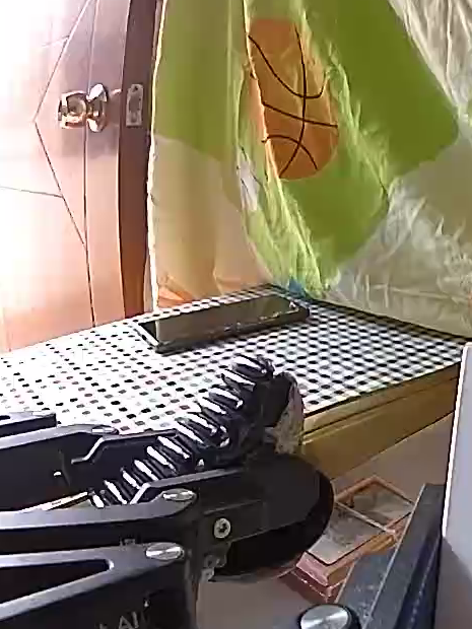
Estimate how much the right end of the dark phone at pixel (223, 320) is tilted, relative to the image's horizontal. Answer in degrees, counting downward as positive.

-13

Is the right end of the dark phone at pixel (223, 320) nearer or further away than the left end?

Further away.

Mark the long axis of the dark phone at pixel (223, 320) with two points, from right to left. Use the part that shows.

(306, 300) and (140, 340)

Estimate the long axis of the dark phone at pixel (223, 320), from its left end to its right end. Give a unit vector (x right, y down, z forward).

(0.90, -0.20, 0.39)

